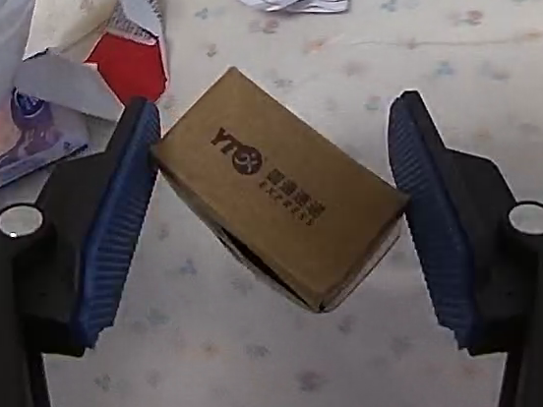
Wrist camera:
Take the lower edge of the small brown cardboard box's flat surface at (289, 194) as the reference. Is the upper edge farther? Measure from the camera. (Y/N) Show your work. Normal (right, down, forward): [-0.04, -0.44, -0.90]
Result: Y
